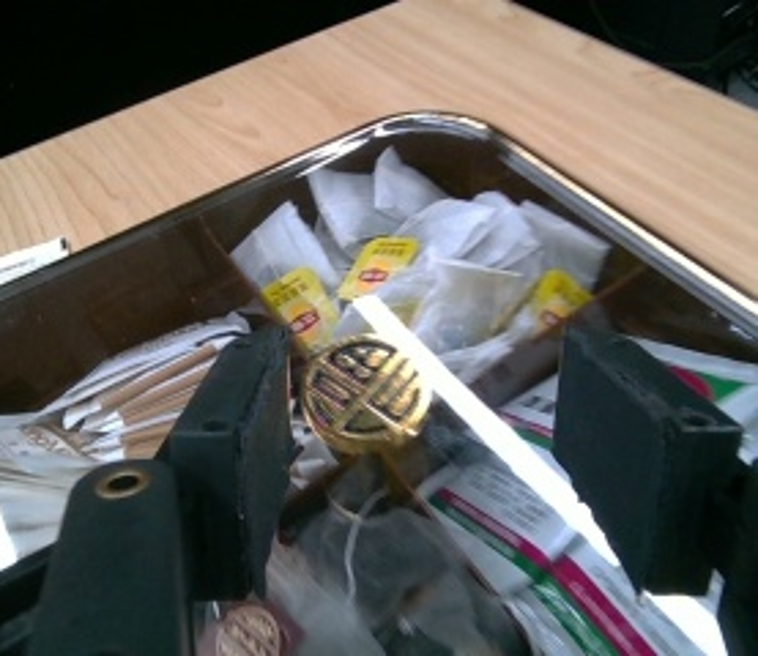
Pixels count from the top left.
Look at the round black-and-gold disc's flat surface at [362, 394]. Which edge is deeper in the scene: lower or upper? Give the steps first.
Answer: Normal (right, down, forward): [-0.05, -0.55, -0.84]
Result: Upper
